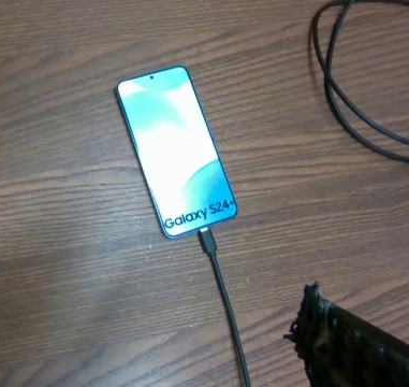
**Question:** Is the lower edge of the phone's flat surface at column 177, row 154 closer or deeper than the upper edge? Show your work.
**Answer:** Normal (right, down, forward): [0.33, -0.13, -0.94]
Result: closer

